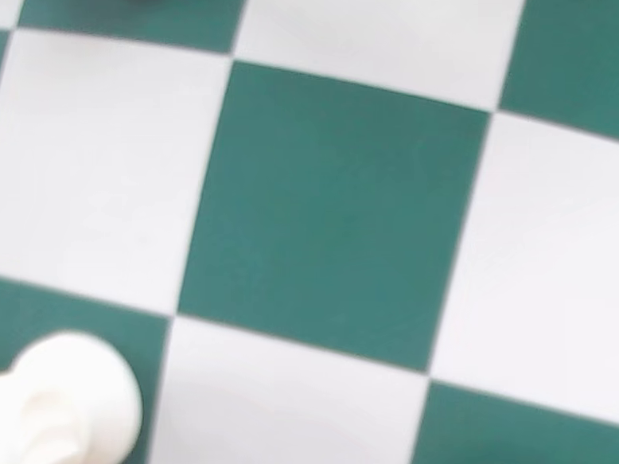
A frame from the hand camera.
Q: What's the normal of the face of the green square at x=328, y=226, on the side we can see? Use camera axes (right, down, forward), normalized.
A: x=-0.18, y=0.05, z=-0.98
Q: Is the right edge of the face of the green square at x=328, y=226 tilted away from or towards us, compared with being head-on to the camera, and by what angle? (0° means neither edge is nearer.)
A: Towards by 9°
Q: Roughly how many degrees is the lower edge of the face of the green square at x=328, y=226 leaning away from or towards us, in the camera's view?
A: Away by 3°
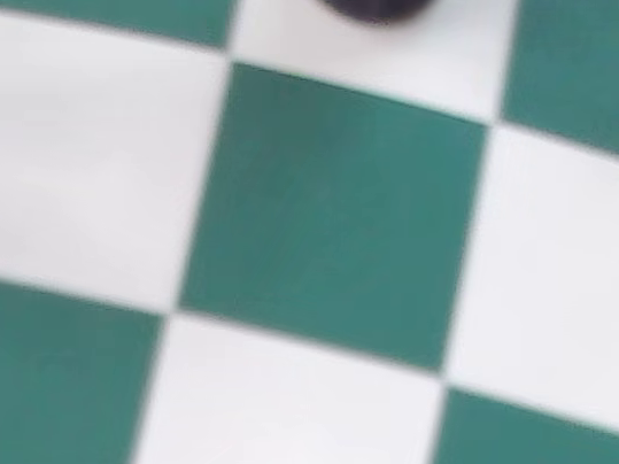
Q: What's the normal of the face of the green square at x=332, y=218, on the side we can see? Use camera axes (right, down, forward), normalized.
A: x=0.06, y=-0.17, z=-0.98
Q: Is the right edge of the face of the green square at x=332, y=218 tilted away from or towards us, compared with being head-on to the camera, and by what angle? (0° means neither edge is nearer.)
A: Away by 4°
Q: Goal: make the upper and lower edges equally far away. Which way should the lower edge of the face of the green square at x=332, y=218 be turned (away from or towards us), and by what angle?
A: Turn it away from us by 10°
